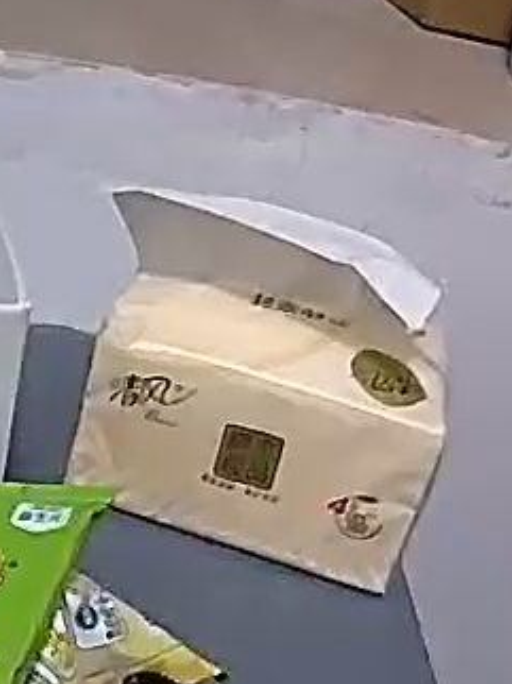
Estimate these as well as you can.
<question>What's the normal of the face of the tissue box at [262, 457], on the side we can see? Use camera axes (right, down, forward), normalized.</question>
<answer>(-0.12, 0.39, -0.91)</answer>
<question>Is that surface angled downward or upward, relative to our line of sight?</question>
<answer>Downward.</answer>
